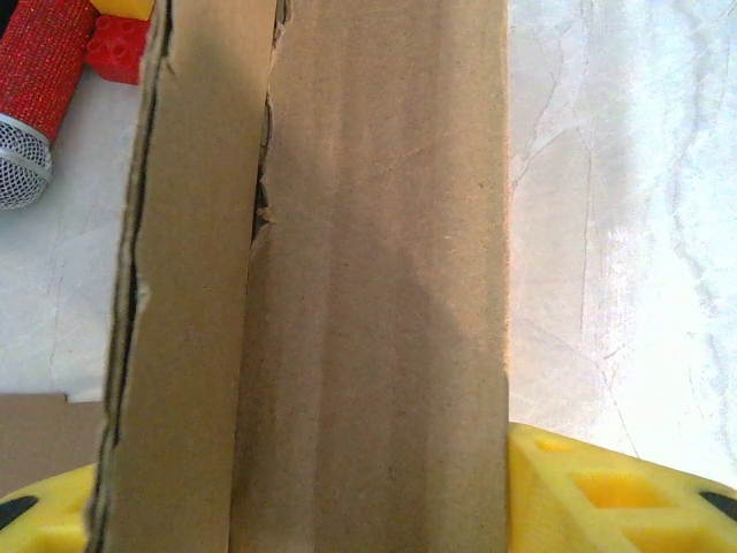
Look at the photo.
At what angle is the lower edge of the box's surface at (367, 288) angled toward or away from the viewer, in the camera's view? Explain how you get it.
Normal (right, down, forward): (-0.03, -0.15, -0.99)
Result: toward the viewer by 7 degrees
